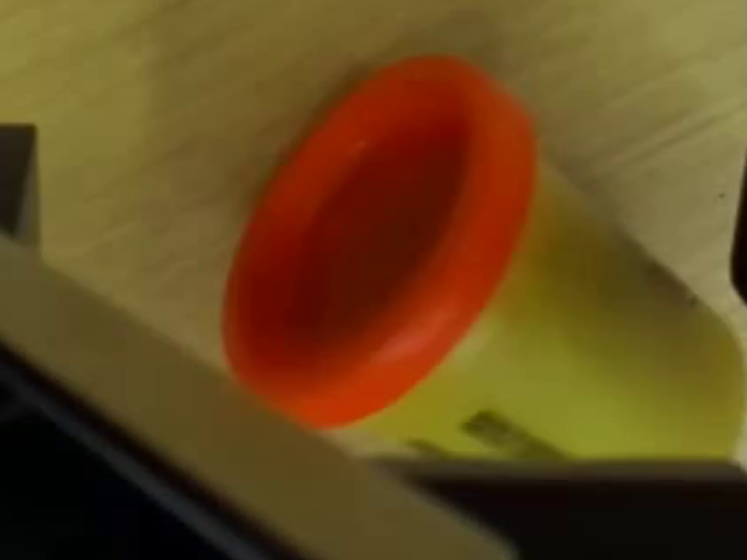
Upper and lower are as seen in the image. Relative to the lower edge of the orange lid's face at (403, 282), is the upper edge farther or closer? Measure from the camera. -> Farther
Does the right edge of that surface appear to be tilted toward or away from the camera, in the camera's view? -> Toward
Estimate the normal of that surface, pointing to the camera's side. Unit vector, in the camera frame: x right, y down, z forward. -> x=-0.60, y=-0.43, z=-0.67
